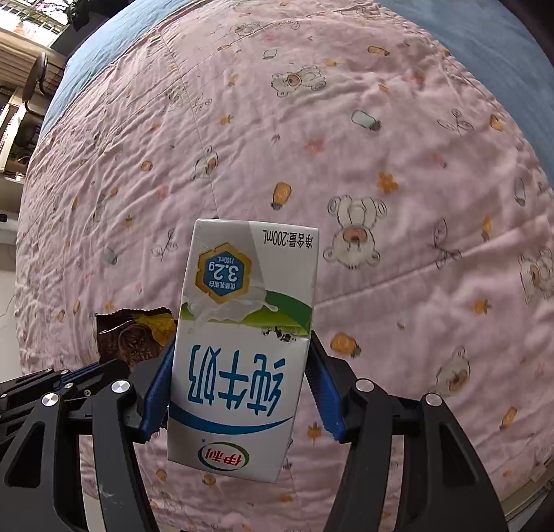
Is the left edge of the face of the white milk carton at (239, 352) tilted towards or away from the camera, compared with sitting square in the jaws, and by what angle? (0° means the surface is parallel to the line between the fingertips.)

Away from the camera by 10 deg.

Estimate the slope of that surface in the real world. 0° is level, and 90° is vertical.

16 deg.

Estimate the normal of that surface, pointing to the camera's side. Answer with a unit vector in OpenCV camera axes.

x=-0.02, y=-0.21, z=-0.98

